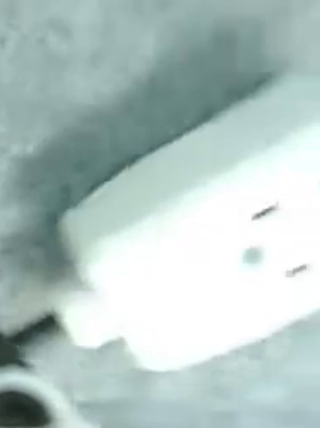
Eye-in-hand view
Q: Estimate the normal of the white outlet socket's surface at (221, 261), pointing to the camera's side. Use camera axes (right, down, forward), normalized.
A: x=0.29, y=0.50, z=-0.82
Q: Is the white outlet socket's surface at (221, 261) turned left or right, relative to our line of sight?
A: Right
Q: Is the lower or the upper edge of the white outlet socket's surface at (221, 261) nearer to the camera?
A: The upper edge
